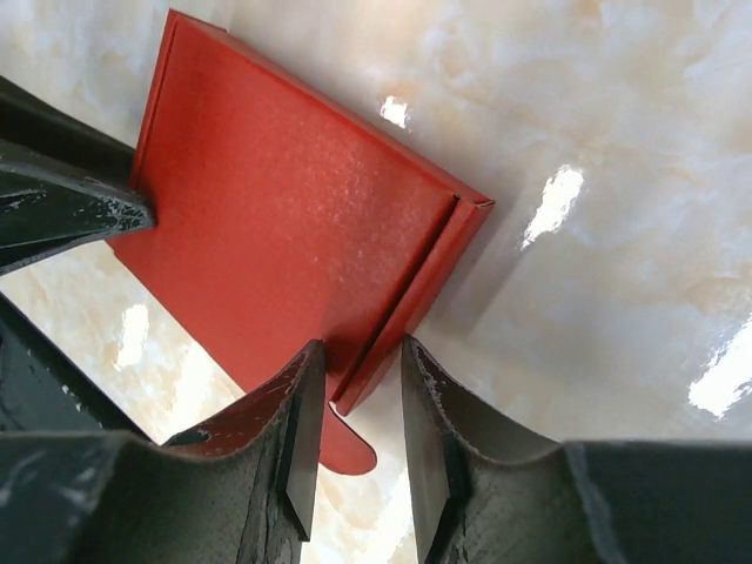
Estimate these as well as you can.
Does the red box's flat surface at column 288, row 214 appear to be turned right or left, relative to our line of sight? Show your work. Normal (right, down, forward): (-0.50, 0.16, -0.85)
Result: left
